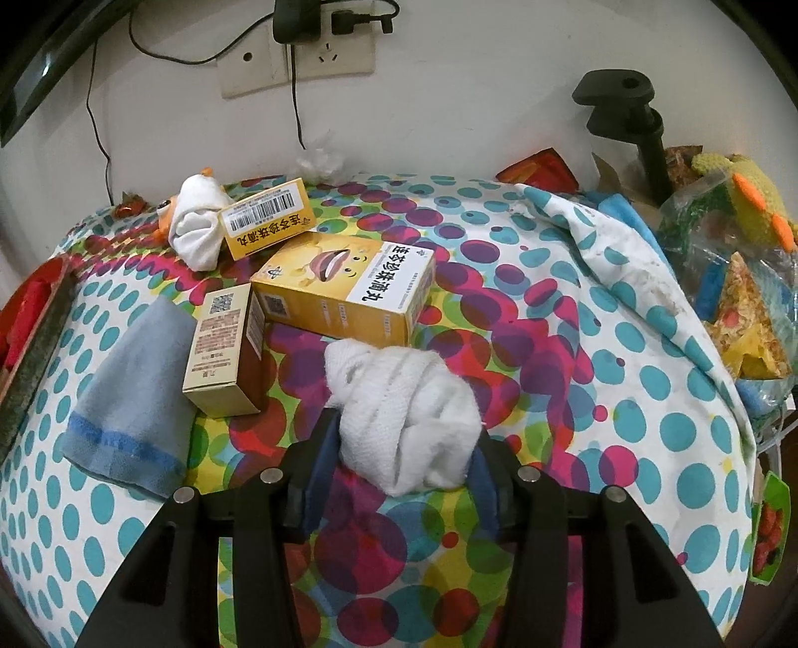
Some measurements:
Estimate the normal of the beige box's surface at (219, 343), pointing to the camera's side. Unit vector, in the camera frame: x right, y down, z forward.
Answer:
x=0.00, y=-0.65, z=-0.76
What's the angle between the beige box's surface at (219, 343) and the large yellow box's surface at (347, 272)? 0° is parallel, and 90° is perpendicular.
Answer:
1°.
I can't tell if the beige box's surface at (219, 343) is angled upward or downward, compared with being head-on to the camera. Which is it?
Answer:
Upward.
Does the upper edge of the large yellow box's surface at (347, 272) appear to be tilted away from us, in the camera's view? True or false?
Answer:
True.
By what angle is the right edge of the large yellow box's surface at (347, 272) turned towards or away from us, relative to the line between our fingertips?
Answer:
Towards us by 1°.
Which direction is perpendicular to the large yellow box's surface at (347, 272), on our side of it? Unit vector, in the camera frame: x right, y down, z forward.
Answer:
x=-0.01, y=-0.66, z=-0.75
